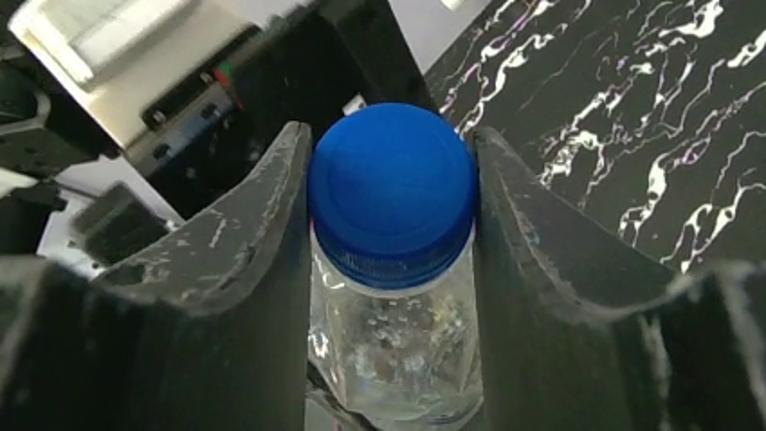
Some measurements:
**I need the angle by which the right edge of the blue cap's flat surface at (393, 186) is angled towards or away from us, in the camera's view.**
Towards us by 1 degree

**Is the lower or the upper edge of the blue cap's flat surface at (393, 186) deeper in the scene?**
The upper edge

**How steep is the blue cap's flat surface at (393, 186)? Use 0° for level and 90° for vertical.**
46 degrees

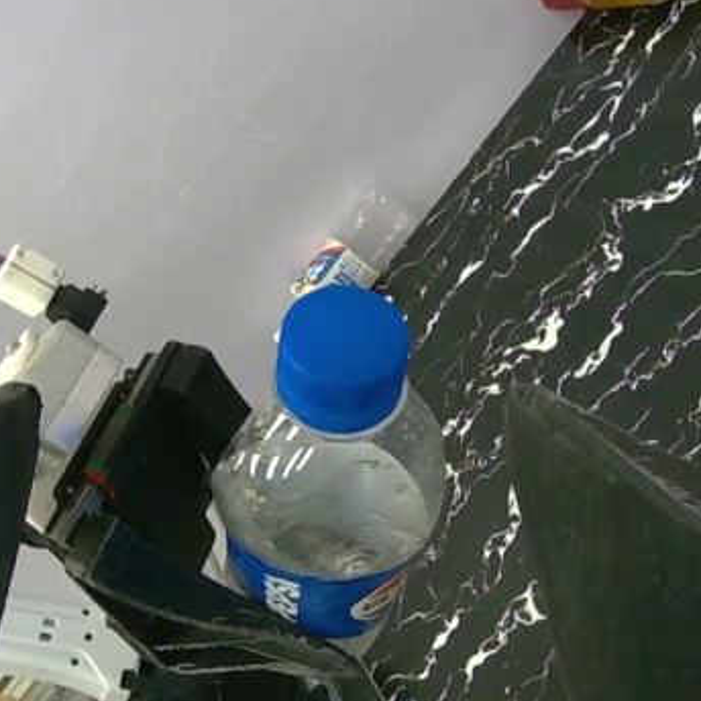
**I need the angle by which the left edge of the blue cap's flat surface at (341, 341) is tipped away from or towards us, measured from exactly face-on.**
Away from us by 3 degrees

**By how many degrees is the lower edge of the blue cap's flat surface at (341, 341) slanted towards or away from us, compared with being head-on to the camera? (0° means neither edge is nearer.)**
Towards us by 31 degrees

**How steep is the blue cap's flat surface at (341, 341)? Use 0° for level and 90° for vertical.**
40 degrees

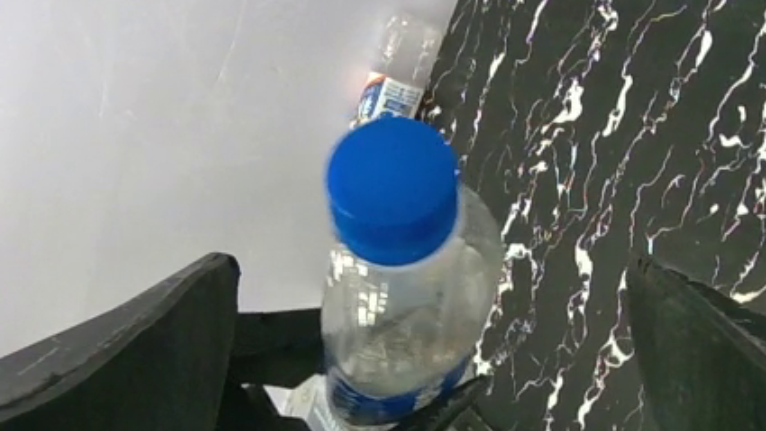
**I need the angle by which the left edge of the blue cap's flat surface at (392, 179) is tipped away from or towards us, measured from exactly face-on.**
Away from us by 3 degrees

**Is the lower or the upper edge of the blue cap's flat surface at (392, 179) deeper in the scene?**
The upper edge

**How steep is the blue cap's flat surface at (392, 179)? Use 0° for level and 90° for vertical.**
54 degrees

